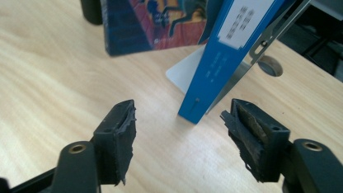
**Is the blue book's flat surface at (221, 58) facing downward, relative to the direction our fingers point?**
Yes.

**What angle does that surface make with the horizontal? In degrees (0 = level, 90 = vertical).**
89°.

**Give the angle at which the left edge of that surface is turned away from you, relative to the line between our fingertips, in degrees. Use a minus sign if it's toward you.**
24

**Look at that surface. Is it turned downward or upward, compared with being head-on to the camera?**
Down.

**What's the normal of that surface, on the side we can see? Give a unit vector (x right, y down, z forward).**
[-0.40, 0.72, -0.56]

